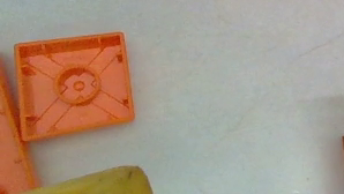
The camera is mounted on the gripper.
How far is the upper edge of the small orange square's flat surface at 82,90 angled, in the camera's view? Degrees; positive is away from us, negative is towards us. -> 8
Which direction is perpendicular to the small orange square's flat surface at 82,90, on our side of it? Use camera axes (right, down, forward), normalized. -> x=0.08, y=-0.12, z=-0.99
